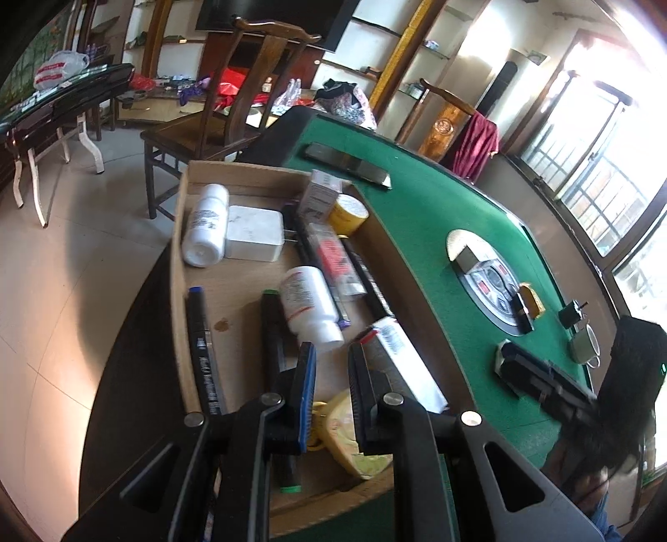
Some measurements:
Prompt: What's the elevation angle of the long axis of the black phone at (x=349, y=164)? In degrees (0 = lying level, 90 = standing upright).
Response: 0 deg

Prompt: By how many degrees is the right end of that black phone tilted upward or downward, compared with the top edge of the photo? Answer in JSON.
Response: {"direction": "down", "degrees": 22}

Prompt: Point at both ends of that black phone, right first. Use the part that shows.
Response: (x=393, y=183) and (x=304, y=147)

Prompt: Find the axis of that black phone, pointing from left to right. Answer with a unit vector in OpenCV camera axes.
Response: (0.93, 0.34, 0.17)

